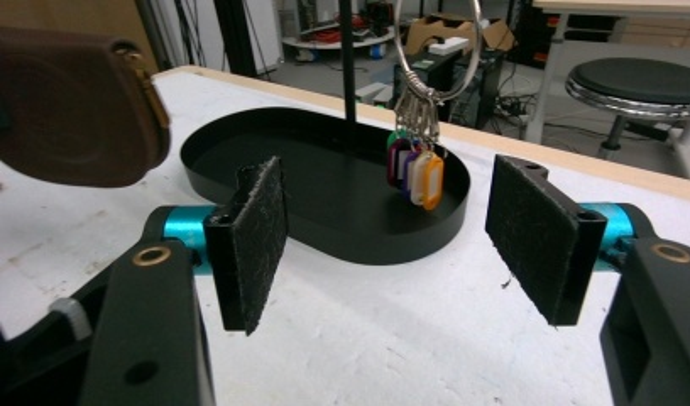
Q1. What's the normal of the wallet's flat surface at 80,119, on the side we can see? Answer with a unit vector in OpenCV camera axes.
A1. (-0.12, 0.59, -0.80)

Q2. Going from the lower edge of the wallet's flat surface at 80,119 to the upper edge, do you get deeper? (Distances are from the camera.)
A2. no

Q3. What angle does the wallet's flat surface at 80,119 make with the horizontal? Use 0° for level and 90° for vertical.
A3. 89 degrees

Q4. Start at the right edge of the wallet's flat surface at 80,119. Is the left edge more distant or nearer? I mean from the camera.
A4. more distant

